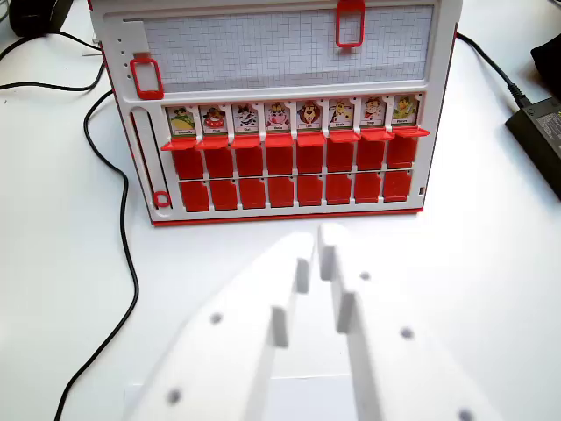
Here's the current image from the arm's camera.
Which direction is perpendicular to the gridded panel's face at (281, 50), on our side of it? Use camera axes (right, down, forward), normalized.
[0.04, 0.50, -0.87]

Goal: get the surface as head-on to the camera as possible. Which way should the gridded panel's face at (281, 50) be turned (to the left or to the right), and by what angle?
Turn it left by 2 deg

